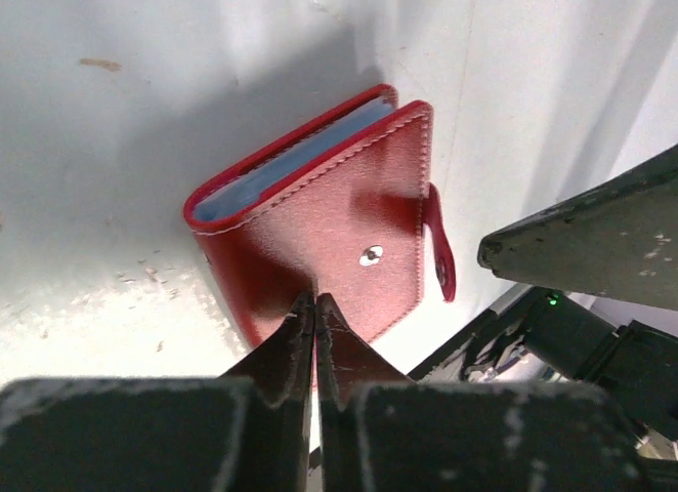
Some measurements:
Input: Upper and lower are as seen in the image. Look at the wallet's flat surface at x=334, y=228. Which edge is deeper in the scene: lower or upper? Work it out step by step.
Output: Normal (right, down, forward): (0.60, 0.53, -0.61)
Result: lower
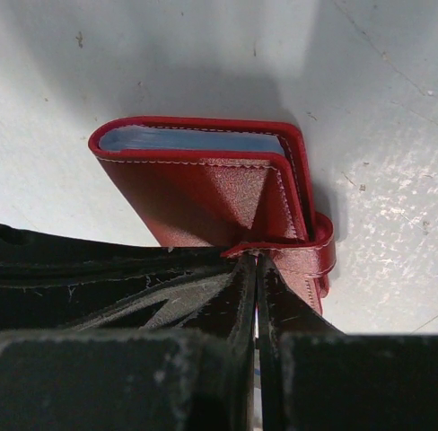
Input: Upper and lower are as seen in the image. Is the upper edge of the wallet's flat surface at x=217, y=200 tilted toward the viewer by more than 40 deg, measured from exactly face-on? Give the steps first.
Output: Normal (right, down, forward): (-0.33, 0.75, -0.57)
Result: yep
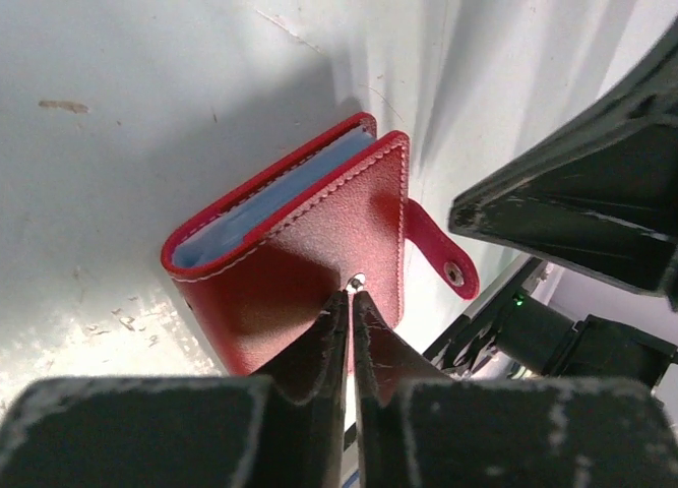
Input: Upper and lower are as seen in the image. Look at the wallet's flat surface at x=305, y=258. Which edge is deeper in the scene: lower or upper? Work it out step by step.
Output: Normal (right, down, forward): (0.68, 0.47, -0.56)
Result: lower
